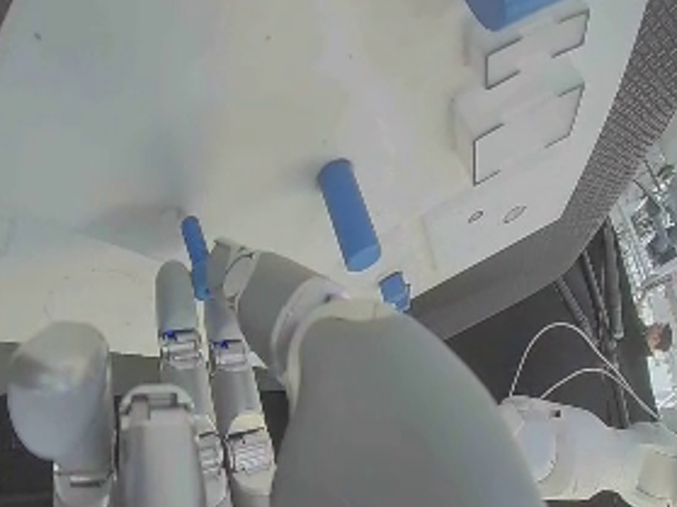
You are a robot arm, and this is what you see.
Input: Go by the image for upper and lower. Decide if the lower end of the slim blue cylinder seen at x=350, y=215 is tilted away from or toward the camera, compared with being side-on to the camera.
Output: toward
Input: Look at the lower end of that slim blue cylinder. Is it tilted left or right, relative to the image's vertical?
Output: right
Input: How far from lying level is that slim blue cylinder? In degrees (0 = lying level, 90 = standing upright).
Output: 88 deg
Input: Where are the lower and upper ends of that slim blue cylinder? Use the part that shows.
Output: x=367, y=268 and x=331, y=162
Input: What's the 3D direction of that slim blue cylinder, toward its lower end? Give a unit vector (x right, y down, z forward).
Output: (0.32, 0.84, -0.44)
